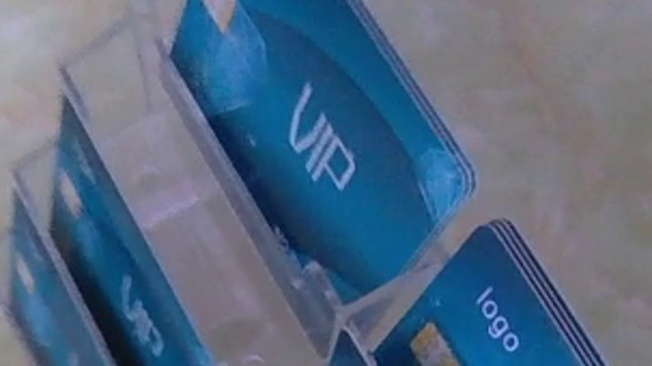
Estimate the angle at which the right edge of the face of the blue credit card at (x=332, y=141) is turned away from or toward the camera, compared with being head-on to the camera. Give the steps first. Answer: Normal (right, down, forward): (-0.74, 0.02, -0.67)
Result: 47 degrees toward
